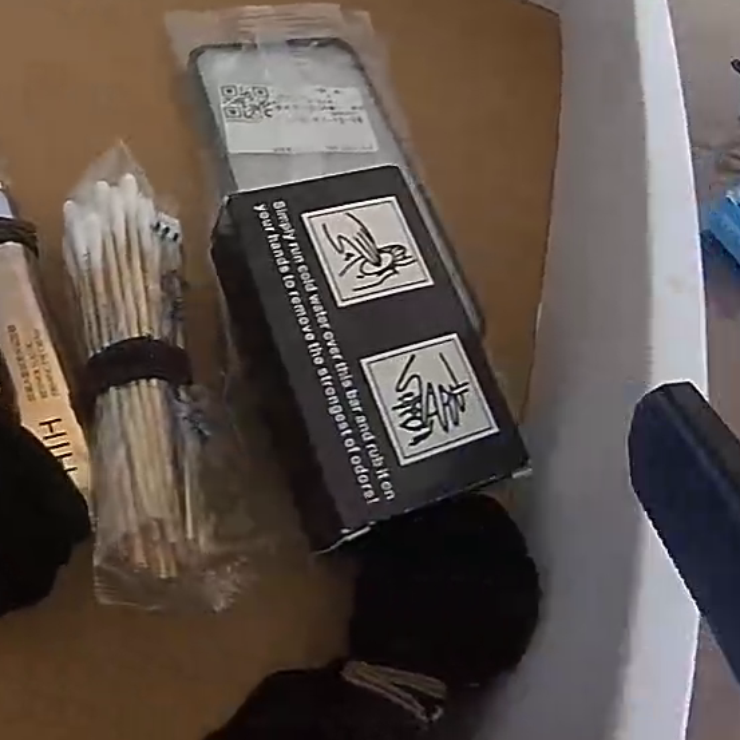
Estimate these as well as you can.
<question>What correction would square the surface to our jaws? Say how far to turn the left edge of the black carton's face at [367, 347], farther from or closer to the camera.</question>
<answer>Turn it 5° farther from the camera.</answer>
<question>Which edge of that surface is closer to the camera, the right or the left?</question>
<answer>The left edge.</answer>
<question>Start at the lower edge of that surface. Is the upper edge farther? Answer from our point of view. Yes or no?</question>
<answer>Yes.</answer>
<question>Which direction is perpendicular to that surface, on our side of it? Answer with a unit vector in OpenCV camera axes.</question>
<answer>[0.19, -0.40, -0.90]</answer>
